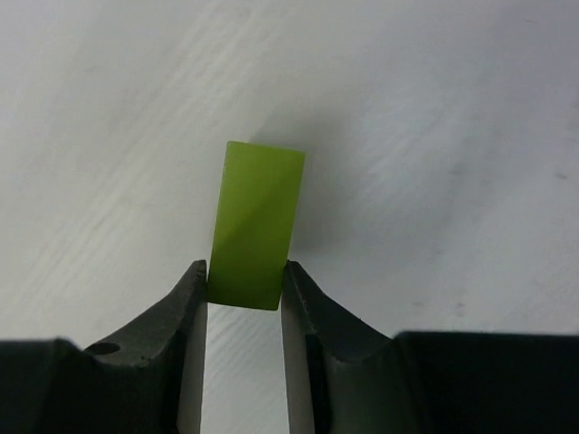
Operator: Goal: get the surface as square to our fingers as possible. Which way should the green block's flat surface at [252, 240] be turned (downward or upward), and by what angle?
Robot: Turn it downward by 36 degrees.
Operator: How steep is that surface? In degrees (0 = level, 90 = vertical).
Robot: 8 degrees.
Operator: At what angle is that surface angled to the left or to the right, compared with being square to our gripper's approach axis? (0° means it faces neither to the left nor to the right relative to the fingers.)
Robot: To the left by 1 degree.
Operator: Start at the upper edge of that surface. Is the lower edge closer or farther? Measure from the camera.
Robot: Farther.
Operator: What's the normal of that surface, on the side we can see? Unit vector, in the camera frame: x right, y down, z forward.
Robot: x=0.07, y=0.27, z=-0.96
